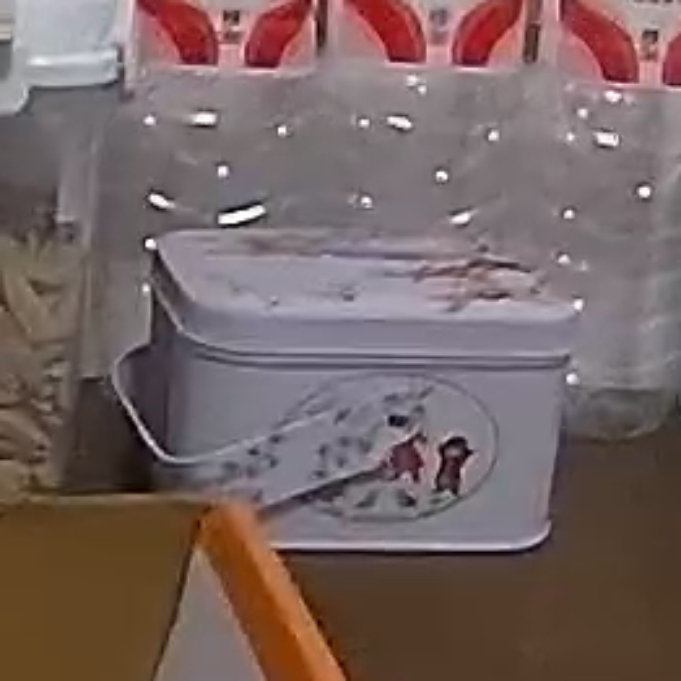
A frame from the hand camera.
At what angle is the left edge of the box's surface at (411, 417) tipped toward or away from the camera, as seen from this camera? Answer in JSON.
{"direction": "toward", "degrees": 20}
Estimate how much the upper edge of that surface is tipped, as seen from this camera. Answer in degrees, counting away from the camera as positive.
-17
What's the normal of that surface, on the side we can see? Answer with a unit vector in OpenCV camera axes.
(0.30, 0.24, -0.92)
